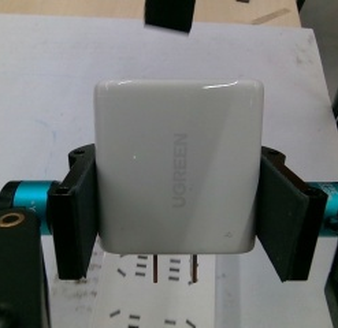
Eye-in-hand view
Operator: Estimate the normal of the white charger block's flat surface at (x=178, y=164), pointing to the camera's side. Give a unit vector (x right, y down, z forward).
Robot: [0.08, 0.19, -0.98]
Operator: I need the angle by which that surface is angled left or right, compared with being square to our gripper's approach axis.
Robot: 0°.
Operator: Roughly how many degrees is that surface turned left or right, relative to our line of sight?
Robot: 7° right.
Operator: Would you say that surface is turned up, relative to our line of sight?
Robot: Nope.
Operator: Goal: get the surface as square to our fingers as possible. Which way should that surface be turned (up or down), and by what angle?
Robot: Turn it 7° down.
